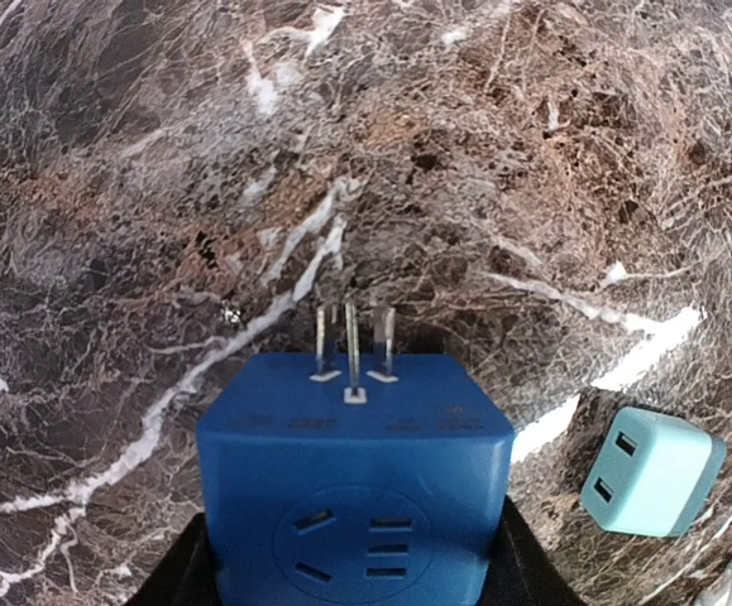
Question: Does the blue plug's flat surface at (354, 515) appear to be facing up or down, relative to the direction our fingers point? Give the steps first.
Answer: Normal (right, down, forward): [0.05, 0.08, -1.00]
Fingers: [-0.10, -0.40, 0.91]
Result: Up

